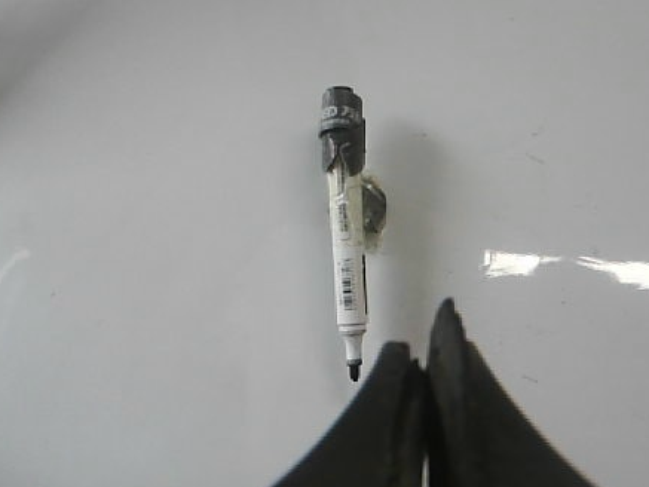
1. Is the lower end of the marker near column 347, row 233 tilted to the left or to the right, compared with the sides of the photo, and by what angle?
Right by 2°.
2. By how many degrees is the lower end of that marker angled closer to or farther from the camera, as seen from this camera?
Closer by 2°.
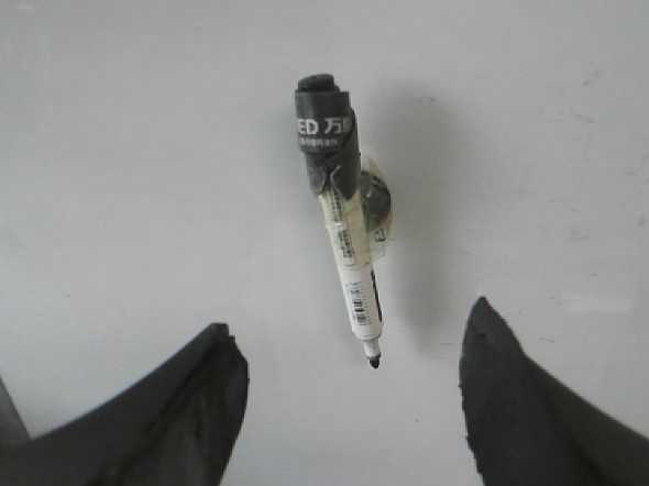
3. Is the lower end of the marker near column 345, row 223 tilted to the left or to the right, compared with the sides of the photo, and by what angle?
Right by 12°.
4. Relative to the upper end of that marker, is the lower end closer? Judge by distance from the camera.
No.
